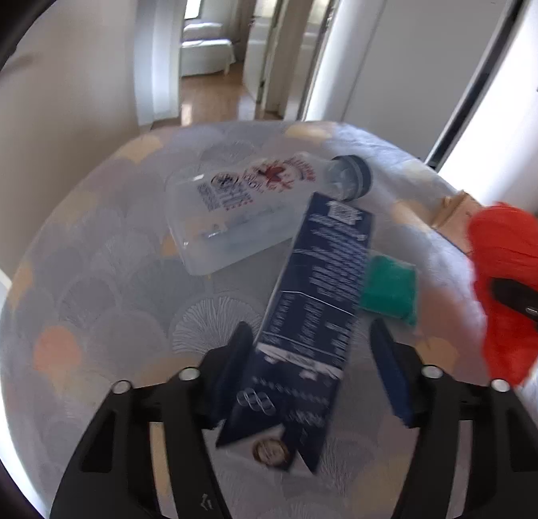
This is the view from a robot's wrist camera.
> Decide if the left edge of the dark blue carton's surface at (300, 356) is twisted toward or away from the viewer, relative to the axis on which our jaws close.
toward
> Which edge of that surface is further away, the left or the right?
right
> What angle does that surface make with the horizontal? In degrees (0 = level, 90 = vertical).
3°
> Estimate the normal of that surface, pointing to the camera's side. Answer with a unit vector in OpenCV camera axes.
x=0.12, y=-0.48, z=-0.87
